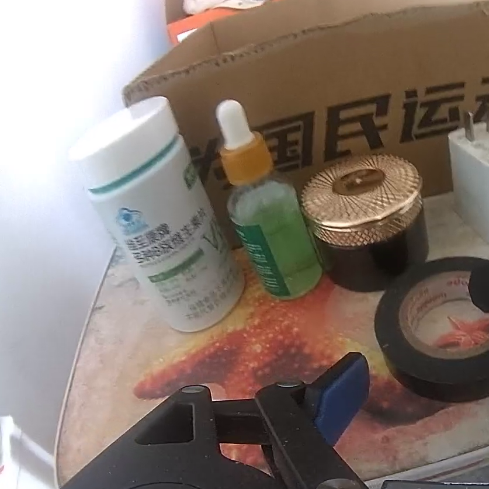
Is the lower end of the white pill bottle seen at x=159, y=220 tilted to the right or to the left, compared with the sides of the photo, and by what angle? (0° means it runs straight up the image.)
27 deg right
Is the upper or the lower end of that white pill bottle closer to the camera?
Upper
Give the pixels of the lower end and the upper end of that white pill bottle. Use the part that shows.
x=217, y=321 and x=113, y=114
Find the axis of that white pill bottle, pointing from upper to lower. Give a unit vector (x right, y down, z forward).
[0.38, 0.77, 0.51]
